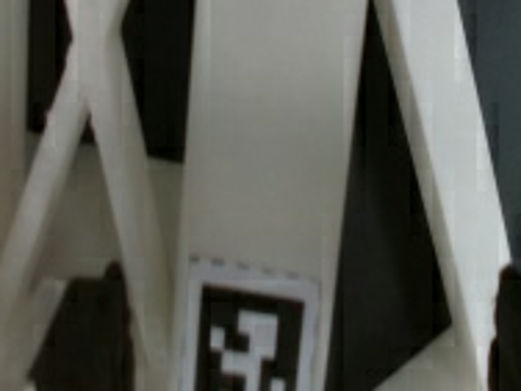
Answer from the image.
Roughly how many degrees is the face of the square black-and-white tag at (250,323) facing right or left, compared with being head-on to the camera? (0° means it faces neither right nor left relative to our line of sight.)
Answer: 0°
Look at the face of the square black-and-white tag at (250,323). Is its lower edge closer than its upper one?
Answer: no
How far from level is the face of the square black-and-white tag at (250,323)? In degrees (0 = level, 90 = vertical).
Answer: 1°
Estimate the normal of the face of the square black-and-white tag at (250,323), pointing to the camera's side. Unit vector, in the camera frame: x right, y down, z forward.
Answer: (0.02, 0.36, -0.93)
